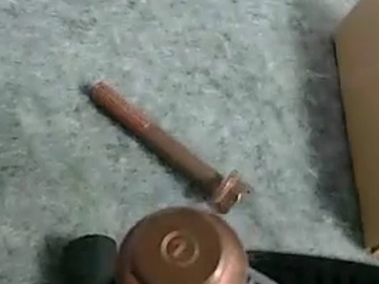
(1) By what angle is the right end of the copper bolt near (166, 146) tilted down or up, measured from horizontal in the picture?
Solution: Down by 39 degrees
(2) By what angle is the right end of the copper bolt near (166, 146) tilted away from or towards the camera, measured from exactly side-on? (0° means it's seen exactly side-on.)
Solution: Towards by 5 degrees
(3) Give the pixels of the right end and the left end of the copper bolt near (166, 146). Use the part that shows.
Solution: (239, 204) and (91, 86)
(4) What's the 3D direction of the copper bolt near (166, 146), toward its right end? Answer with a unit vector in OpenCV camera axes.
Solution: x=0.78, y=0.62, z=-0.06
